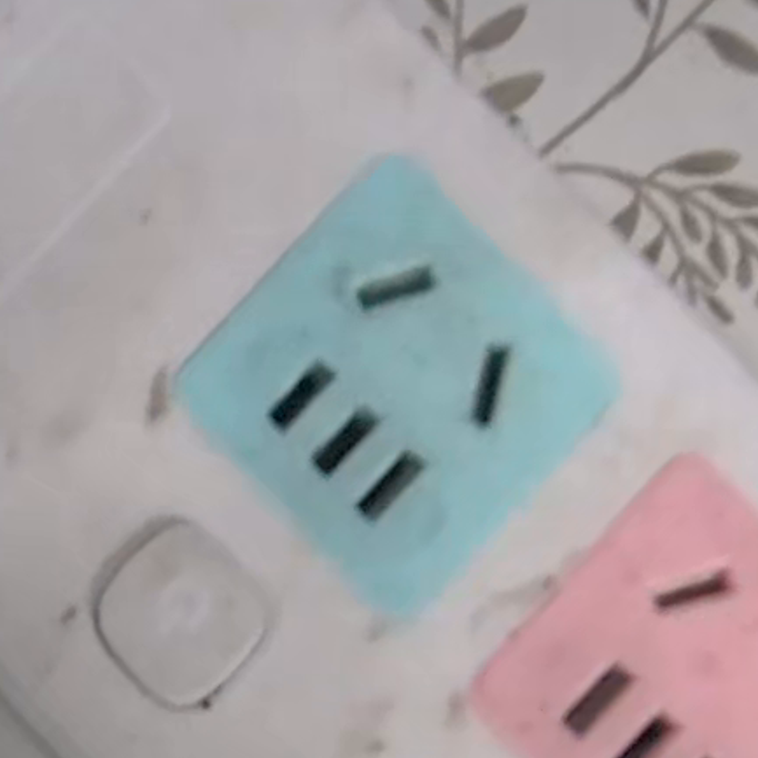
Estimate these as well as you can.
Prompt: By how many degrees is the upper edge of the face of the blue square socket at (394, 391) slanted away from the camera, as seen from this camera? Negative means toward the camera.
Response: 19

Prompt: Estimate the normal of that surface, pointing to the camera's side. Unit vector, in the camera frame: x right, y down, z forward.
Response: (0.19, -0.33, -0.92)

